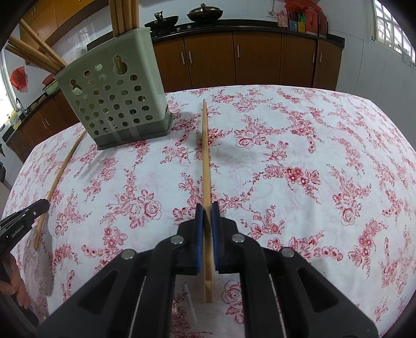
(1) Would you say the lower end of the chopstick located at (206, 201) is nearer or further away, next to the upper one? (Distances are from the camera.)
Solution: nearer
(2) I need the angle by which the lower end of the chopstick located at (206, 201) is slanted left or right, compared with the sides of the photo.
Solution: 2° right
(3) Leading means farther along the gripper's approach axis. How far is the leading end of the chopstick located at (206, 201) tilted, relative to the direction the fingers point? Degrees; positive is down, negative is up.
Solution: -37
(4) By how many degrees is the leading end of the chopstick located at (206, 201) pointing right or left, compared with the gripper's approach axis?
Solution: 2° left
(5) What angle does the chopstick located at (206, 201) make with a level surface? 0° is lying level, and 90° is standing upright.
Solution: 1°
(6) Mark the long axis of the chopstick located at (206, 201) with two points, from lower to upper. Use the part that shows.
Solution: (209, 302) and (204, 99)
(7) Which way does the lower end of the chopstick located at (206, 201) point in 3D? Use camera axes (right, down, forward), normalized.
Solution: (0.03, 0.78, -0.63)
